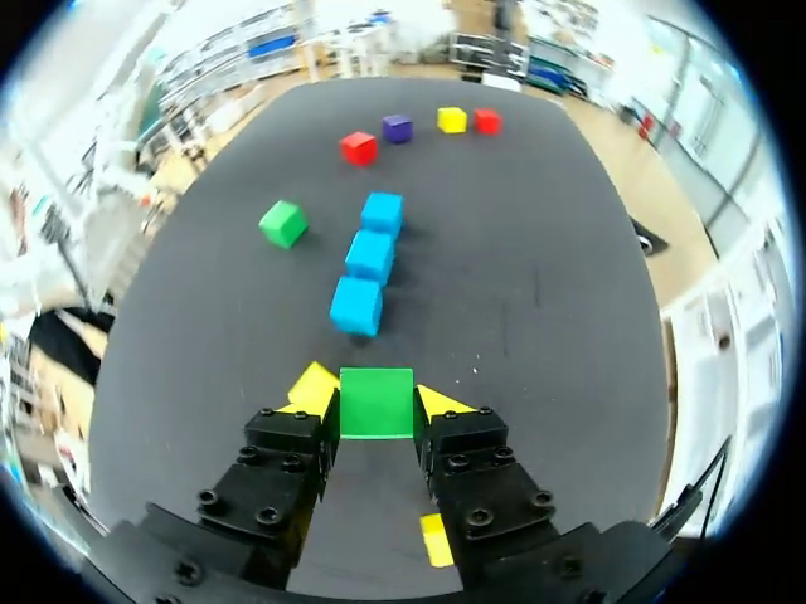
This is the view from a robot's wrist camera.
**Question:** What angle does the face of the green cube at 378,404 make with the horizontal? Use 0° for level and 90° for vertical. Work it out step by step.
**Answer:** Normal (right, down, forward): [0.14, -0.40, -0.91]
Up: [-0.01, -0.42, -0.91]
Result: 9°

